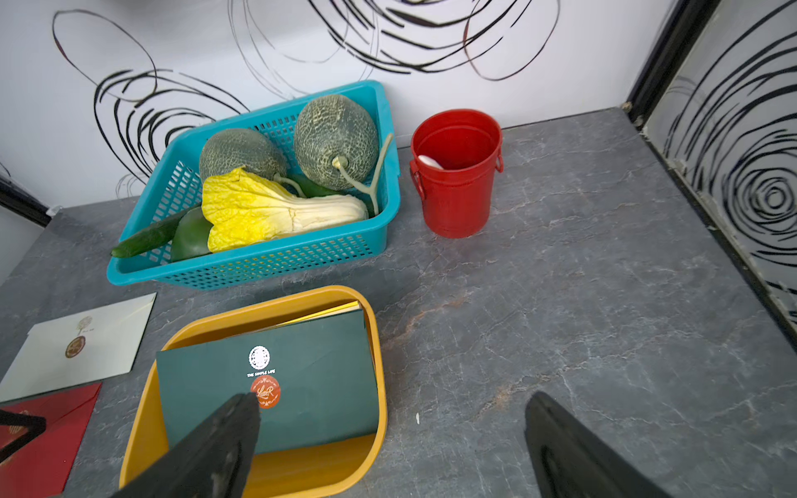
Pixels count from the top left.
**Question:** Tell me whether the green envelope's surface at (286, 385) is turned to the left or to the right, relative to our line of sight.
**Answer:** Left

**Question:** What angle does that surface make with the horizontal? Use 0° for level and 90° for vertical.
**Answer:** 30°

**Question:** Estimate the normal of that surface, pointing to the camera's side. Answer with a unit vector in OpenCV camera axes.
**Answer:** [-0.07, -0.04, -1.00]

